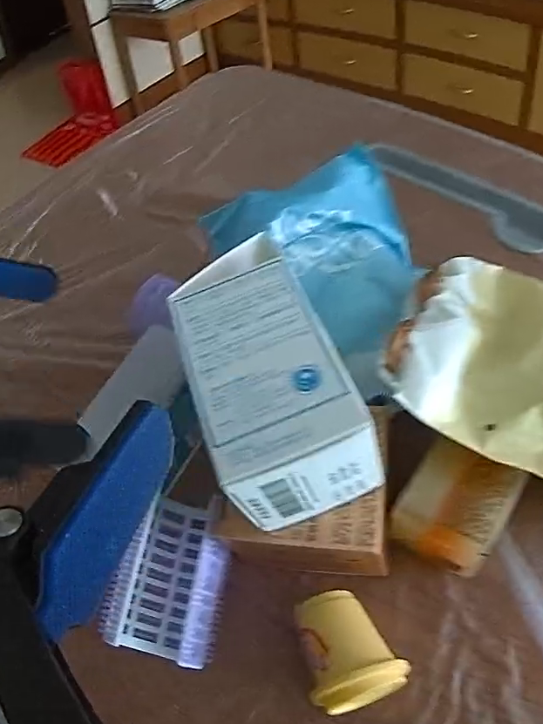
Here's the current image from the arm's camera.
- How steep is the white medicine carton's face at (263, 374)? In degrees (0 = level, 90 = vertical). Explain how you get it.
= Normal (right, down, forward): (-0.26, -0.53, -0.81)
Up: (-0.17, -0.55, -0.82)
Result: 5 degrees.
